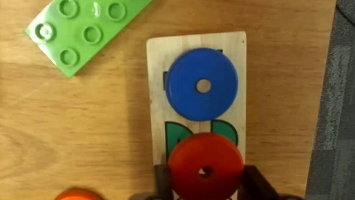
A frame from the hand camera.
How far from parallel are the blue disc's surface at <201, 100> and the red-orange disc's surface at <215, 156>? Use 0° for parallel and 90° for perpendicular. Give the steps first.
Normal (right, down, forward): x=0.12, y=0.14, z=-0.98
Other normal: x=0.06, y=0.01, z=-1.00
Result: 8 degrees

